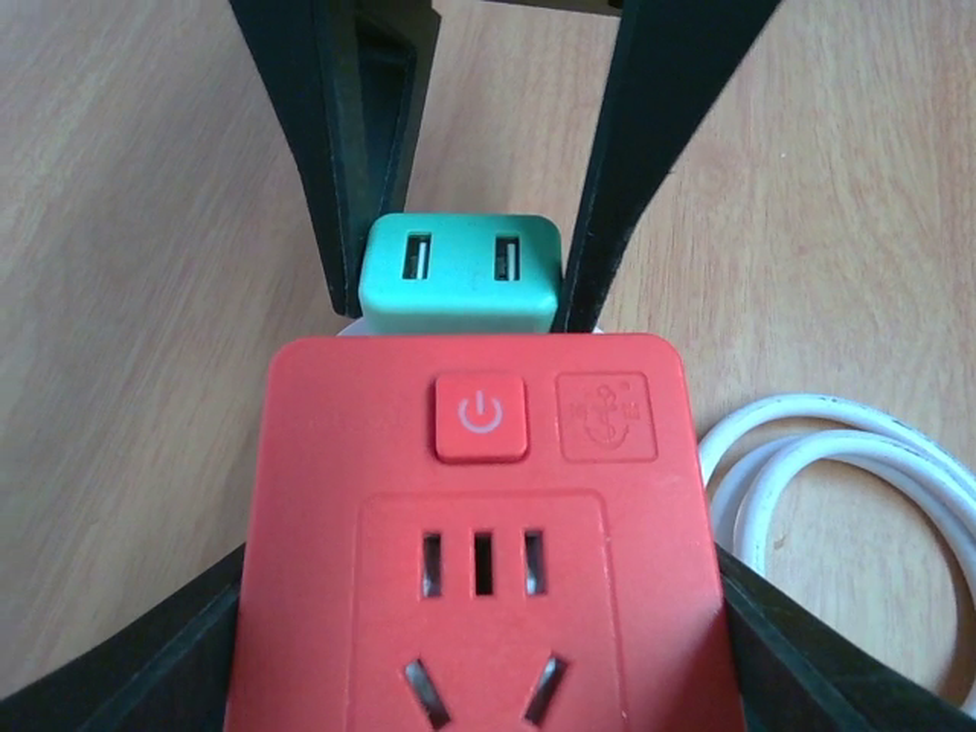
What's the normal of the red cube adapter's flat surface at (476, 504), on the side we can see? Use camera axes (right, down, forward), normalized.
(0.04, -0.39, -0.92)
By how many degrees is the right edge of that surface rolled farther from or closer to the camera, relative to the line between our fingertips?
2° farther
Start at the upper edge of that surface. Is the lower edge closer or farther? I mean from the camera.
Closer
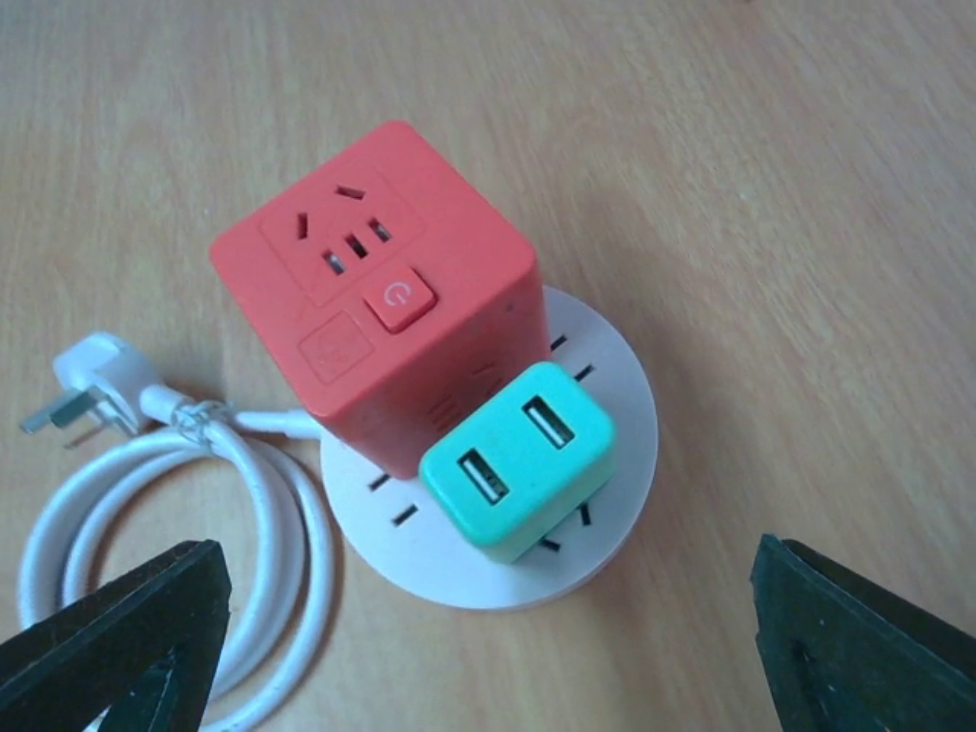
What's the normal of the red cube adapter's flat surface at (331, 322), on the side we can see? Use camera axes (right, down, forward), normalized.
(-0.14, -0.37, -0.92)
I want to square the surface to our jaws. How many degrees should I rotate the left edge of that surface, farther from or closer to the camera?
Turn it 8° closer to the camera
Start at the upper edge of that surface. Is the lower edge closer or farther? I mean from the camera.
Closer
